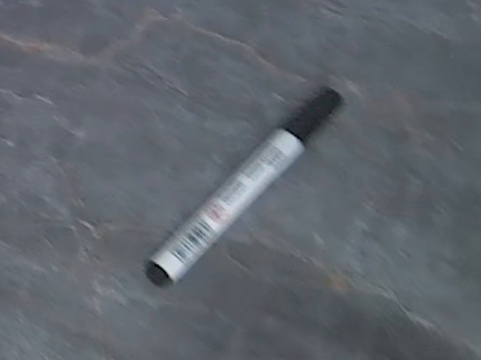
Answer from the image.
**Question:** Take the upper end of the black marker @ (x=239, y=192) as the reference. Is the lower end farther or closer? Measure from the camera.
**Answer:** closer

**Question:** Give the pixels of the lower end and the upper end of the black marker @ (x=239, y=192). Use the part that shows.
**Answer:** (x=152, y=282) and (x=336, y=91)

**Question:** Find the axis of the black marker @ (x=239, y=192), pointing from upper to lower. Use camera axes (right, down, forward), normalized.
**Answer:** x=-0.60, y=0.65, z=-0.46

